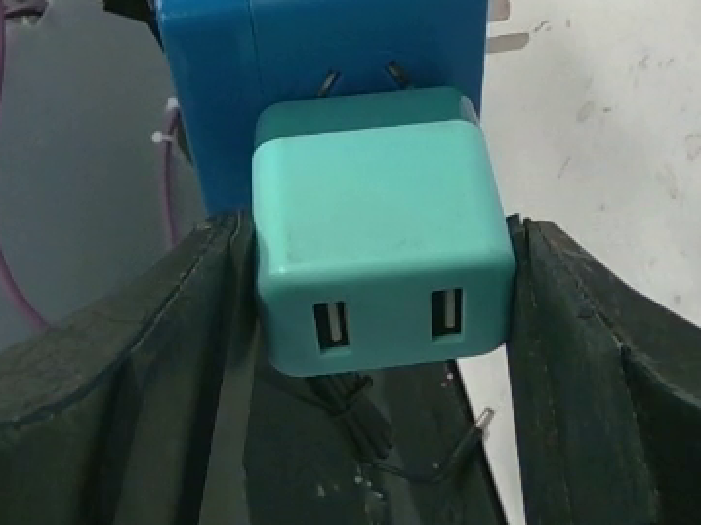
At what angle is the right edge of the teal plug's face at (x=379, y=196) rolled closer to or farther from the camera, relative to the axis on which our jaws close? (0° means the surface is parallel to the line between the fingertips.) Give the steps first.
Normal (right, down, forward): x=-0.07, y=-0.63, z=-0.77
Line between the fingertips: x=1.00, y=0.01, z=-0.05
Result: 2° closer

